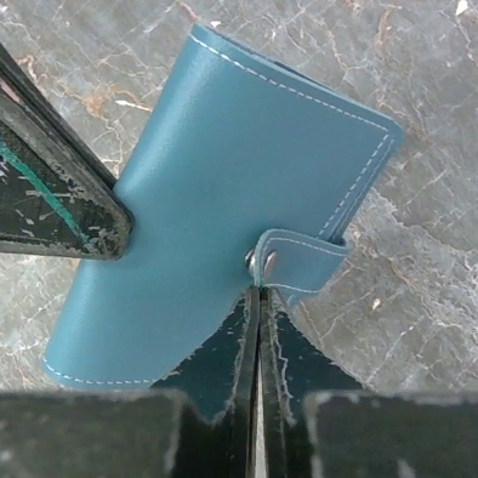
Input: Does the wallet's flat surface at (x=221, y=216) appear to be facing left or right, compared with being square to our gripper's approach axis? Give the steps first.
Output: Normal (right, down, forward): x=0.18, y=0.47, z=-0.86
Fingers: x=0.03, y=-0.77, z=0.63
Result: right
